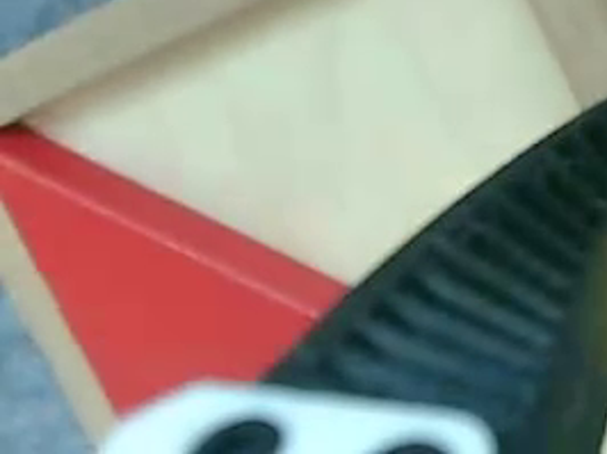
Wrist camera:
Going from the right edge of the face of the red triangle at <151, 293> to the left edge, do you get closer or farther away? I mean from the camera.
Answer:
Farther away
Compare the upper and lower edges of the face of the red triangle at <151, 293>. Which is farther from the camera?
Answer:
The lower edge
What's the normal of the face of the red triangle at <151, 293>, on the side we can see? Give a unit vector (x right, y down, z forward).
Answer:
x=-0.59, y=0.41, z=-0.70
